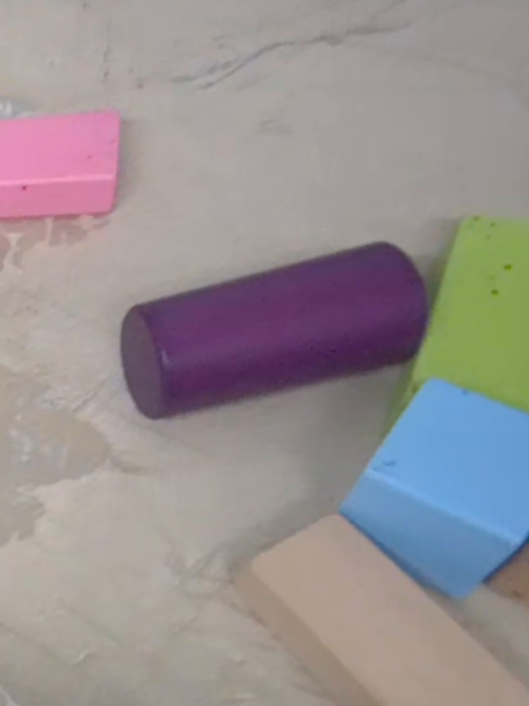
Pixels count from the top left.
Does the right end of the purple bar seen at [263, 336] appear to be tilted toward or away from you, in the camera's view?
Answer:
away
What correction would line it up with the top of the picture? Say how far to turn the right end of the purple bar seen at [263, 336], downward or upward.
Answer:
turn it 14 deg down
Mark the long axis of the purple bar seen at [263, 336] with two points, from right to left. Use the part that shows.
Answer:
[427, 296] and [124, 371]
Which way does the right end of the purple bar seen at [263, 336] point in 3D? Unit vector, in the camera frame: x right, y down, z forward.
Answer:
[0.89, -0.19, 0.42]
